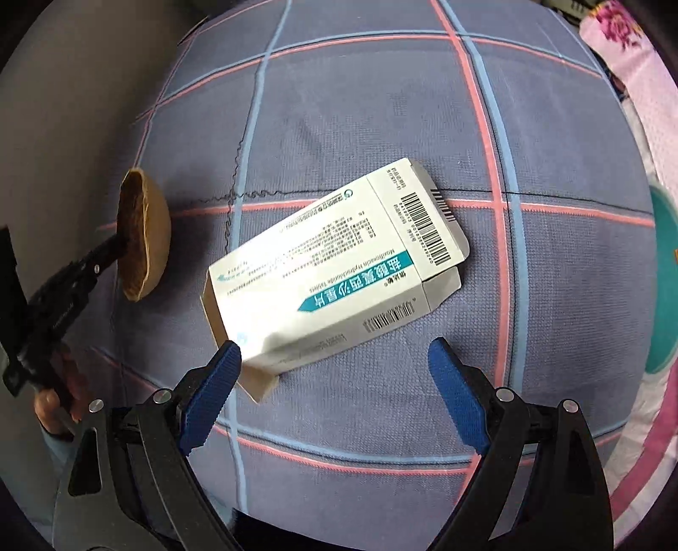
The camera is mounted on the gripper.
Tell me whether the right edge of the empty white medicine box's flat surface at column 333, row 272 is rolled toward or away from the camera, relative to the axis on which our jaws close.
toward the camera
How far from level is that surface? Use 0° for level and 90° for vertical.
3 deg
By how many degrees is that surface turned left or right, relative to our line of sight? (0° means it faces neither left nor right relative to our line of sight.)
17 deg left
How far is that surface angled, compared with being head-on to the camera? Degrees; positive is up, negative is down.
8
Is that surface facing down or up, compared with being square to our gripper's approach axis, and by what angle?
22 deg up
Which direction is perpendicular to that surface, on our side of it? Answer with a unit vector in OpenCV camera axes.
(-0.27, -0.11, -0.96)
